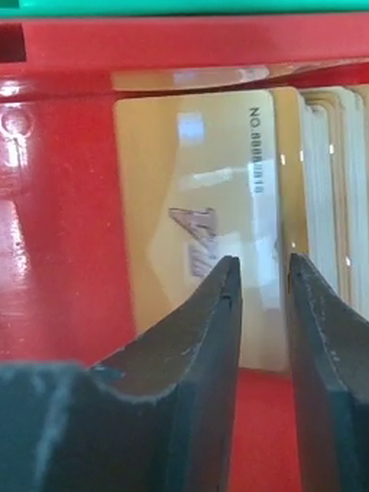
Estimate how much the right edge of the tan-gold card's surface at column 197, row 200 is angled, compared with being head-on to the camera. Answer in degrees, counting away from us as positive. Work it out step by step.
Normal (right, down, forward): (-0.45, 0.24, -0.86)
Result: -26
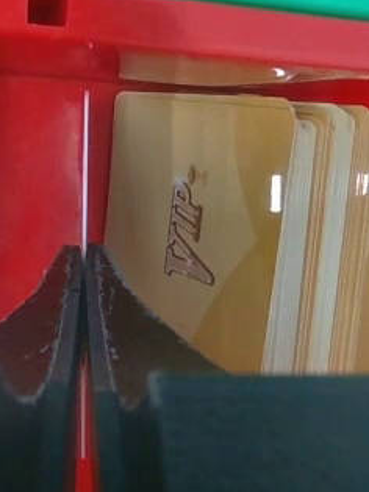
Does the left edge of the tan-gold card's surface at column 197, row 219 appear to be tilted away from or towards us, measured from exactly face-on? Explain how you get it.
Normal (right, down, forward): (-0.38, 0.17, -0.91)
Result: away from us
